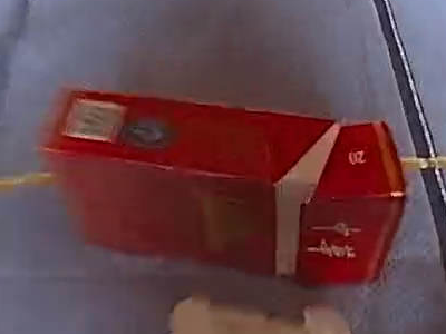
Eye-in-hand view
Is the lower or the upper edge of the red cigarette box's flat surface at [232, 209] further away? the lower edge
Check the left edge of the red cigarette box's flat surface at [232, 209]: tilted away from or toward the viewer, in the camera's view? away from the viewer
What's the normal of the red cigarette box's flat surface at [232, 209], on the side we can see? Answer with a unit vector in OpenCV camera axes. (-0.20, 0.79, -0.57)
